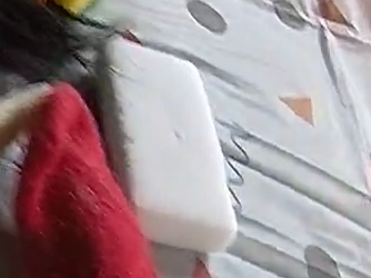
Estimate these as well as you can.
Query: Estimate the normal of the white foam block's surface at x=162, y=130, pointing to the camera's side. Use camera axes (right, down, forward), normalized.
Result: x=0.50, y=-0.62, z=-0.60
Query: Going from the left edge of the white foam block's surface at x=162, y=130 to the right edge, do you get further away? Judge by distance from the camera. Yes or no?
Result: Yes
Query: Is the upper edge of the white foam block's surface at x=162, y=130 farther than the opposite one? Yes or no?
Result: Yes
